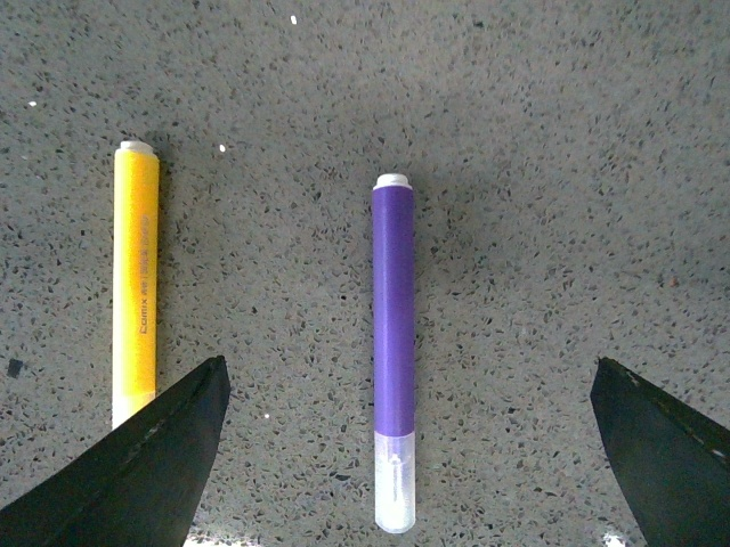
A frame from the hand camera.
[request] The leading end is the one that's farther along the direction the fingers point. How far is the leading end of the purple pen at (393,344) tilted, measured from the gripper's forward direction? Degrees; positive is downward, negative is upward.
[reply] -57
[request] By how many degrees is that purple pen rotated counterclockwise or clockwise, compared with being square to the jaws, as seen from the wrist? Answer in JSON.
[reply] {"direction": "CCW", "degrees": 2}
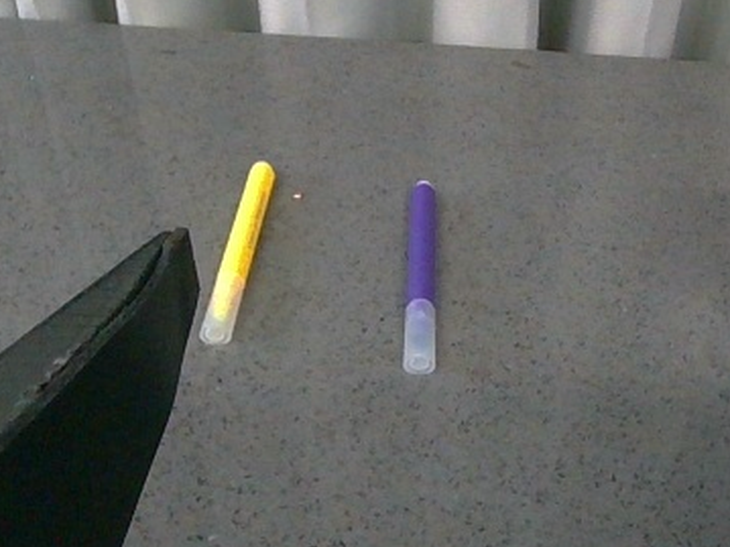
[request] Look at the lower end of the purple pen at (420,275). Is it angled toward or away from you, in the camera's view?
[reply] Toward.
